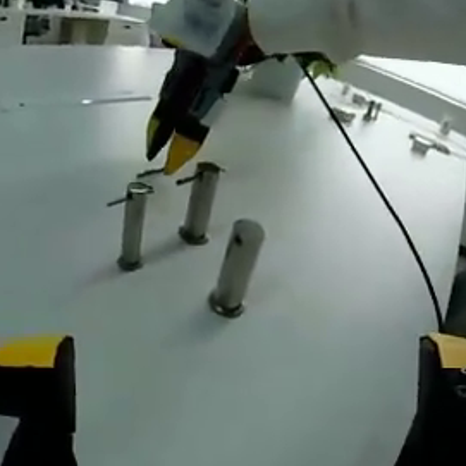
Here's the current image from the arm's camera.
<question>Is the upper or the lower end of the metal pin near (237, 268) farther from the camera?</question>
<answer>Lower.</answer>
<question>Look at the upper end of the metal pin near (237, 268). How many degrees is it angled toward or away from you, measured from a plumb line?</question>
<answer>2° away.</answer>
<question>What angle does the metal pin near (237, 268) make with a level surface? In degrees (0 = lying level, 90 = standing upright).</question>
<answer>88°.</answer>
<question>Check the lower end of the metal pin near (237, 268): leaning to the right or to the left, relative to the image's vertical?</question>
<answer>Left.</answer>
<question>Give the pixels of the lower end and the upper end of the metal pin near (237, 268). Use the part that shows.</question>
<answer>(222, 316) and (251, 220)</answer>
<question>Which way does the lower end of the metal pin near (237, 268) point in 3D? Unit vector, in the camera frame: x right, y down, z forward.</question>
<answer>(-0.23, 0.83, 0.50)</answer>
